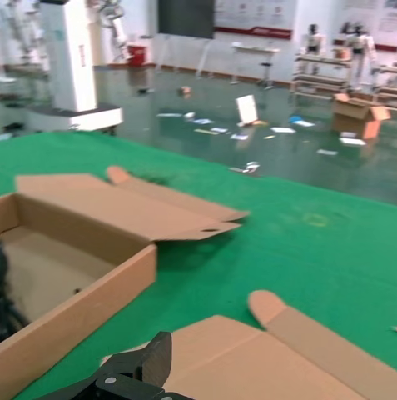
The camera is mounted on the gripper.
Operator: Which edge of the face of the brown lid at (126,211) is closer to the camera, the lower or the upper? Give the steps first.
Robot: Normal (right, down, forward): [0.19, -0.96, -0.20]
Result: lower
